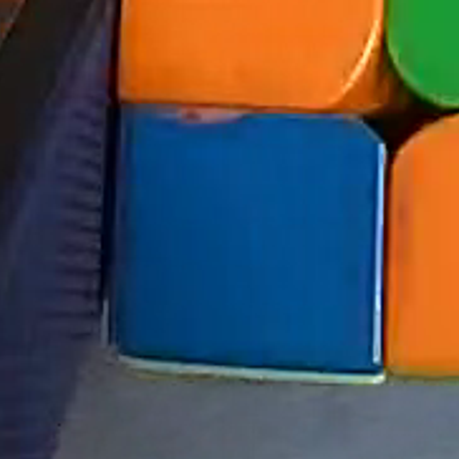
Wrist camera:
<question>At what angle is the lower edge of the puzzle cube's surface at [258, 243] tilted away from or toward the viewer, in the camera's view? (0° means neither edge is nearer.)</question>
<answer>toward by 3 degrees</answer>
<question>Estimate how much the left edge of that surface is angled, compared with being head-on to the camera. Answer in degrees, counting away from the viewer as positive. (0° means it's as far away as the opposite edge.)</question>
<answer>8</answer>
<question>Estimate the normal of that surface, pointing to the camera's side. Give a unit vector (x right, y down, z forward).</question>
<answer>[-0.16, -0.07, -0.99]</answer>
